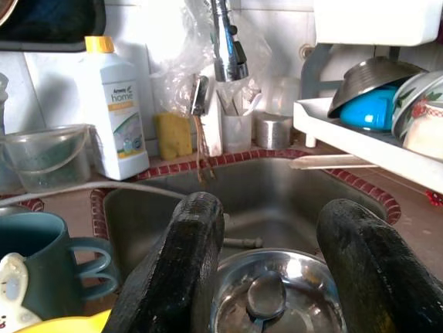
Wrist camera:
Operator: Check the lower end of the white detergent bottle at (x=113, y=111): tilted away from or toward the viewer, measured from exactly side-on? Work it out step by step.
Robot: Ends: lower (x=125, y=178); upper (x=100, y=36)
Axis, upper to lower (right, down, forward): [0.04, 0.94, 0.33]
Result: Away from the viewer.
